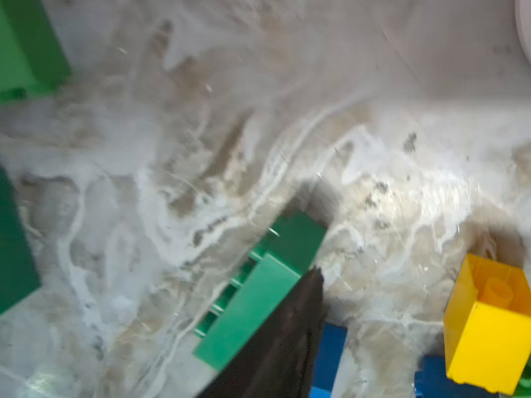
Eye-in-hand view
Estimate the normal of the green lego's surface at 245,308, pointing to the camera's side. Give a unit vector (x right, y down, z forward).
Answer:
(-0.41, 0.45, -0.80)
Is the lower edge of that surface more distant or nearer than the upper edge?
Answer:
more distant
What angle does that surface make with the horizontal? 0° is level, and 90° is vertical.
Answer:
1 degree
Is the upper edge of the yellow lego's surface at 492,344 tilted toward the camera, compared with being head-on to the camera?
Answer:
yes
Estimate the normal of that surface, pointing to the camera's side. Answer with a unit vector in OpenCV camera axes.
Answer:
(-0.41, 0.45, -0.79)
